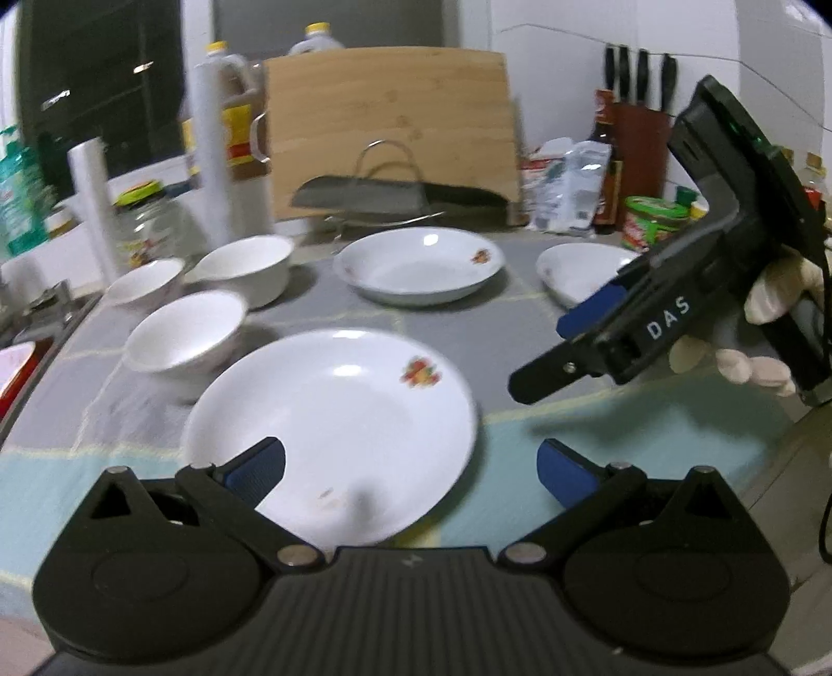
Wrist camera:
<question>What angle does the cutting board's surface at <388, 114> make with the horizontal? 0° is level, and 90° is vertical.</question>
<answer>71 degrees</answer>
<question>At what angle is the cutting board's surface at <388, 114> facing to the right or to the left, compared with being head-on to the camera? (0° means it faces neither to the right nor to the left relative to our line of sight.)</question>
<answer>7 degrees right</answer>
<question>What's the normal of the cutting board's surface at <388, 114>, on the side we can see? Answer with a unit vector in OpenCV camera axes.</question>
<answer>x=0.18, y=0.26, z=-0.95</answer>
